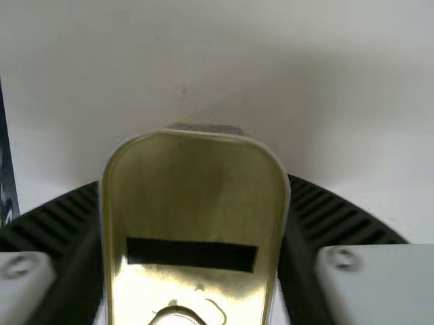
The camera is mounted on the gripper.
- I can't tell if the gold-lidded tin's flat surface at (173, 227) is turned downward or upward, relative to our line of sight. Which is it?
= Downward.
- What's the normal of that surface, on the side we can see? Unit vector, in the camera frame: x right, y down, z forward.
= [0.03, 0.19, -0.98]
